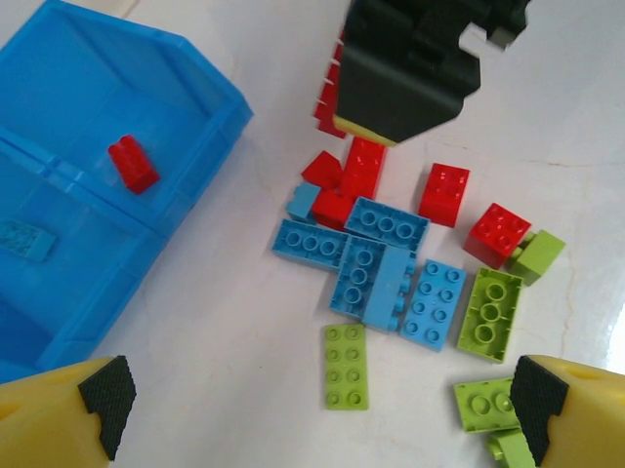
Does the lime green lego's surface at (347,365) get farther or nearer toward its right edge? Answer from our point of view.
Nearer.
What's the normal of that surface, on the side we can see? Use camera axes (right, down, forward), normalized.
(-0.24, -0.37, -0.90)
